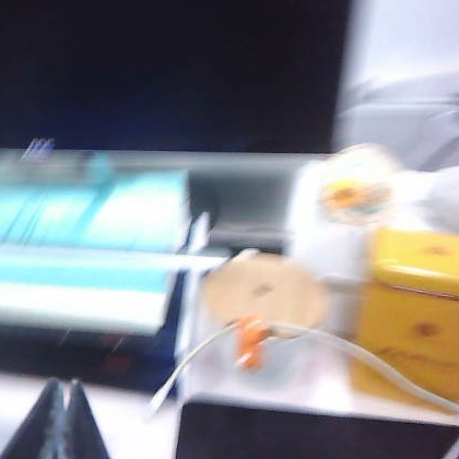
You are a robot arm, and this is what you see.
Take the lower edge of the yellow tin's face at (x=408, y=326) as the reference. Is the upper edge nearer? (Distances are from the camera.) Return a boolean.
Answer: True
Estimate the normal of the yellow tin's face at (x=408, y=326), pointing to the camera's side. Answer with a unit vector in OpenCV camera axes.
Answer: (-0.22, 0.51, -0.83)
